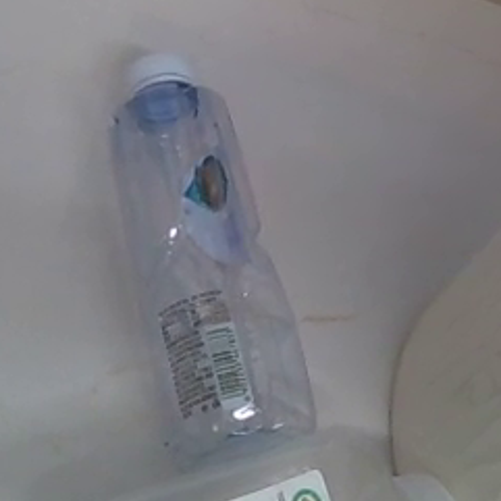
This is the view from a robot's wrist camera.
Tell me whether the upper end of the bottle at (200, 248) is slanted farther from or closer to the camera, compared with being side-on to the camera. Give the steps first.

Ends: upper (150, 55); lower (251, 449)
Axis, lower to upper (right, down, forward): [-0.25, -0.80, 0.54]
Result: farther

